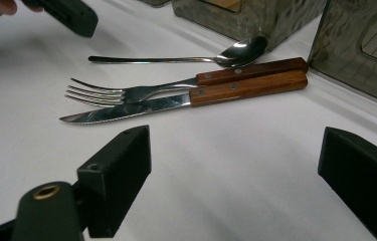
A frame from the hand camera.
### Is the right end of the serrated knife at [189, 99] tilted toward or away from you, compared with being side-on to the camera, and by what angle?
Toward by 5°.

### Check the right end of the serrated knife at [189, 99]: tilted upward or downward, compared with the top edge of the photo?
Up.

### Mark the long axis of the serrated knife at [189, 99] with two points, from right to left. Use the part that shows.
[306, 77] and [61, 123]

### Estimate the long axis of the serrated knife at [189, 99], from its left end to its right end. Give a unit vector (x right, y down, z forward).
(0.98, -0.19, -0.09)

